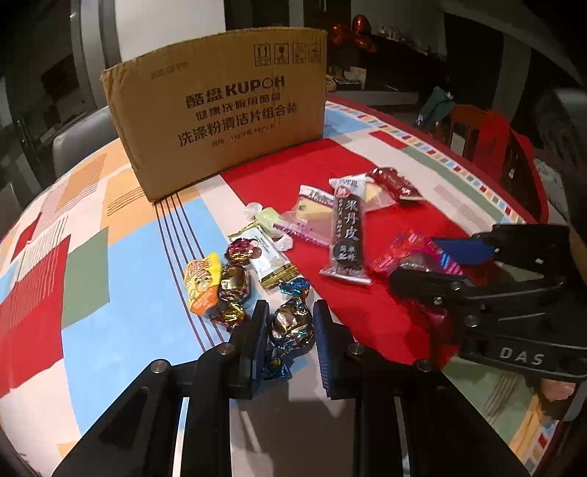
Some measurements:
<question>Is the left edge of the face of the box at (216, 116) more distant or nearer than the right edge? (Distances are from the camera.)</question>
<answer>Nearer</answer>
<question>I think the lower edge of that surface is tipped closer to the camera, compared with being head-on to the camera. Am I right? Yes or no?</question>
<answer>No</answer>
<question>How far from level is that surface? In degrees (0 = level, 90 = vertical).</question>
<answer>88 degrees</answer>
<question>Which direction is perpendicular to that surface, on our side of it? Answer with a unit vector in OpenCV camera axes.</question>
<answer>[0.56, 0.64, -0.52]</answer>
